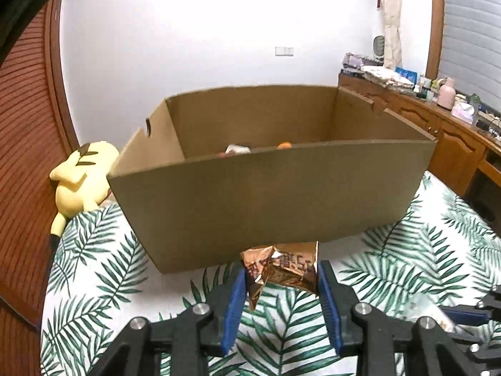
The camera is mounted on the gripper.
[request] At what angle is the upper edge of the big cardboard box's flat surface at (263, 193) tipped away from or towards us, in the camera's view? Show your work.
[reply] Normal (right, down, forward): x=0.19, y=0.61, z=-0.77
Result: 40 degrees towards
